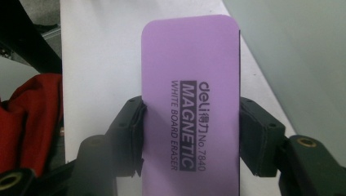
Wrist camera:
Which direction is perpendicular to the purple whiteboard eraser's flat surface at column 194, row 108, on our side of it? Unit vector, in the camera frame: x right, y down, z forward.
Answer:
x=-0.19, y=-0.01, z=-0.98
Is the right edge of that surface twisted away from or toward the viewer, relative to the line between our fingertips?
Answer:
Toward the viewer.
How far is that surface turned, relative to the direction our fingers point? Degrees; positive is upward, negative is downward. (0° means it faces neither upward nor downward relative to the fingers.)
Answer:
19
